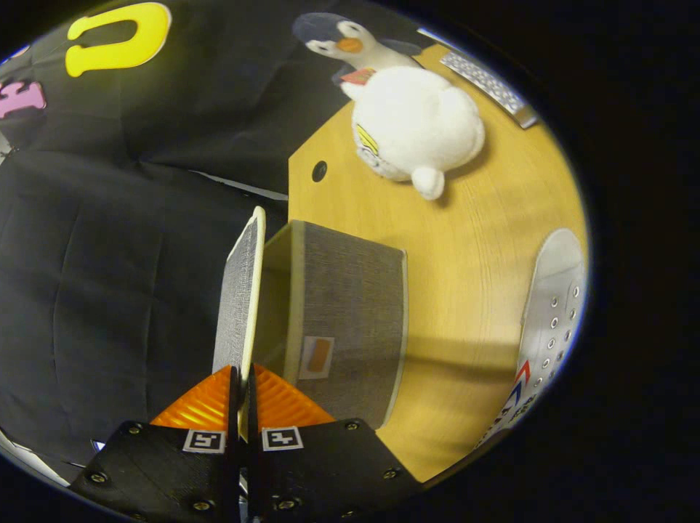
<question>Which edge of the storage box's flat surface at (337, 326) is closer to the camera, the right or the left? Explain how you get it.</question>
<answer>Normal (right, down, forward): [0.72, -0.21, -0.66]
Result: the left edge</answer>
